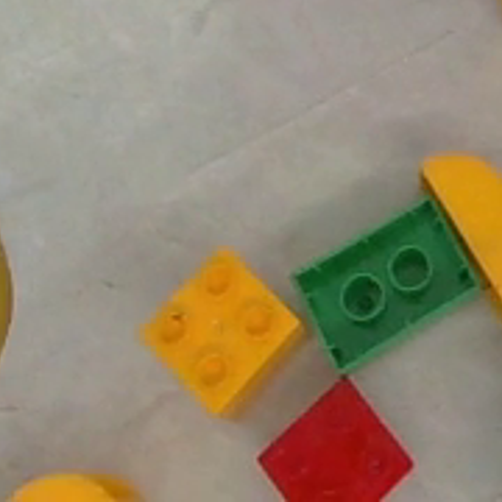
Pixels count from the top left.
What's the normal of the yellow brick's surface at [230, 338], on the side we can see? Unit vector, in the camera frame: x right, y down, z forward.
[-0.15, -0.19, -0.97]
